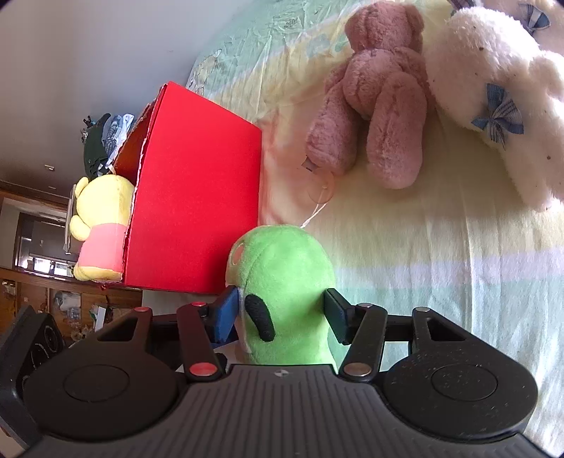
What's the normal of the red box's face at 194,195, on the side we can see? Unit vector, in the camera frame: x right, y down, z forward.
x=0.74, y=-0.15, z=-0.66
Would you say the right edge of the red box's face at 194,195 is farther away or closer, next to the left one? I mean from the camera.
farther away
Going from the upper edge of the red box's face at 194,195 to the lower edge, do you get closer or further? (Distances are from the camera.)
closer
